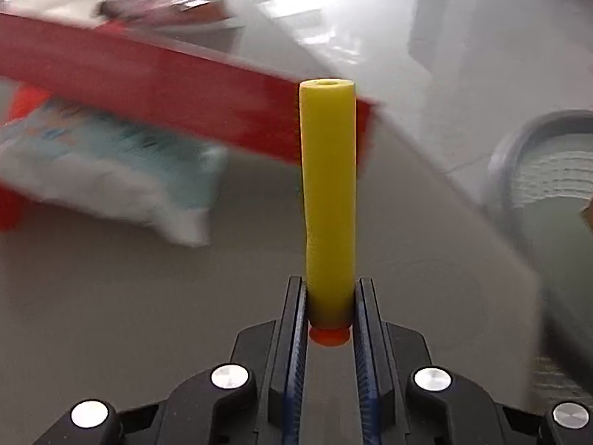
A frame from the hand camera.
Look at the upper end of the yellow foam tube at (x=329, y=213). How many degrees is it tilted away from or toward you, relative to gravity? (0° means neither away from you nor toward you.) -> away from me by 29°
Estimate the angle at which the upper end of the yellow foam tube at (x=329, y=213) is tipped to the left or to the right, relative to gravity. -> to the left by 7°
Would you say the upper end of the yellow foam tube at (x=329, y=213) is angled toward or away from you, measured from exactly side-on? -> toward me
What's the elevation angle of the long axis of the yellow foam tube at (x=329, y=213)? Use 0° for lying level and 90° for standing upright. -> 60°
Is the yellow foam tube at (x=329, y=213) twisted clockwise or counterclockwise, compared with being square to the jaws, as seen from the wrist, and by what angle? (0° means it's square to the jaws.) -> counterclockwise by 1°
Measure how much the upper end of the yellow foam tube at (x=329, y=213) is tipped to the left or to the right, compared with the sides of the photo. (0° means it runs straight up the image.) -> to the left by 1°
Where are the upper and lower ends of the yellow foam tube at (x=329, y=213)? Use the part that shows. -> (x=328, y=79) and (x=331, y=347)
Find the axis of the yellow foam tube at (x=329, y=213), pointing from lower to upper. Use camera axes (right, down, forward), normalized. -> [-0.04, -0.93, -0.37]
